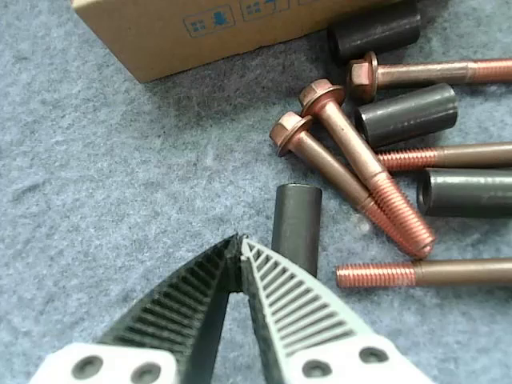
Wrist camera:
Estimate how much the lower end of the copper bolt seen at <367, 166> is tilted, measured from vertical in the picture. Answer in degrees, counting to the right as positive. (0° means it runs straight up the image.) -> 35
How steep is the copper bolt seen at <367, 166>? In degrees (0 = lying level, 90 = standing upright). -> 2°
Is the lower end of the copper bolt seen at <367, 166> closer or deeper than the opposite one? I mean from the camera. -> closer
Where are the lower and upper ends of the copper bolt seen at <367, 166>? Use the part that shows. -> <428, 253> and <311, 83>
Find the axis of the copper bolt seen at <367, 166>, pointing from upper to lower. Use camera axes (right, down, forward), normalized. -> x=0.46, y=0.83, z=-0.30
